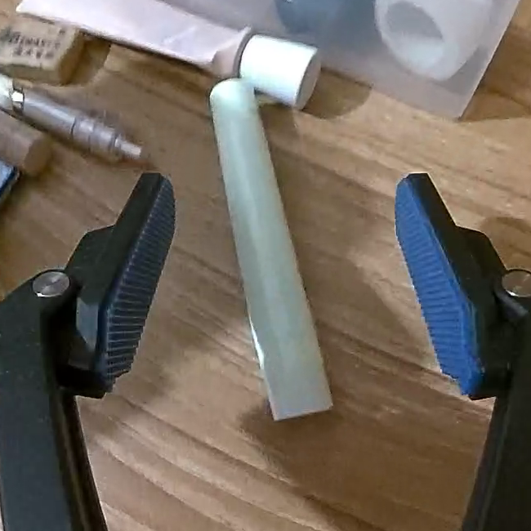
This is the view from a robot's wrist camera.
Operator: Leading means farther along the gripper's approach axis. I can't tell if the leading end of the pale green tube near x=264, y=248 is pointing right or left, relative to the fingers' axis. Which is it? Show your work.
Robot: Ends: upper x=229, y=79; lower x=304, y=415
Axis, lower to upper (right, down, forward): [-0.20, -0.93, 0.31]
Fingers: [0.03, -0.62, 0.79]
Result: left
